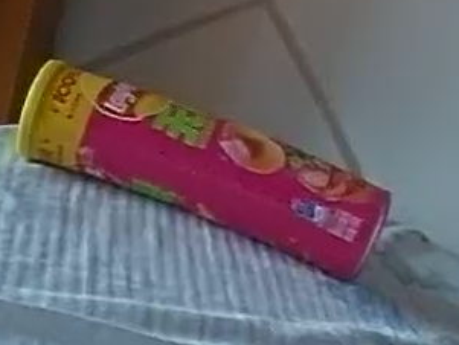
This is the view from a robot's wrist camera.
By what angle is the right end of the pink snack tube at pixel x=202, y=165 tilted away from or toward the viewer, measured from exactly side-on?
toward by 1°
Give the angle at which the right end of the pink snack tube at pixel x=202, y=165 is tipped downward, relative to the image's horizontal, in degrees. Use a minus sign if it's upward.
22
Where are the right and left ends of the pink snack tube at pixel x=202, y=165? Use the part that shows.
x=373, y=244 and x=23, y=103
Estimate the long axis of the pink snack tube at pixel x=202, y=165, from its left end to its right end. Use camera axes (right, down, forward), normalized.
[0.92, 0.39, 0.00]
